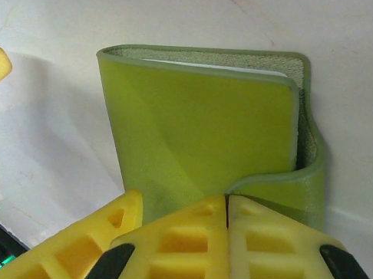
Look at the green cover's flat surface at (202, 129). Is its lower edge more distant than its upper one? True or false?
true
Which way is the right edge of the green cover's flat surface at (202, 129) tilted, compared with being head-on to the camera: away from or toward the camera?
toward
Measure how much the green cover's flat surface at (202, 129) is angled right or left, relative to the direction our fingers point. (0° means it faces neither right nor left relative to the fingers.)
left by 29°
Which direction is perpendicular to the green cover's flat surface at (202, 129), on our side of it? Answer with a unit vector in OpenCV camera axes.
(-0.58, 0.47, -0.67)
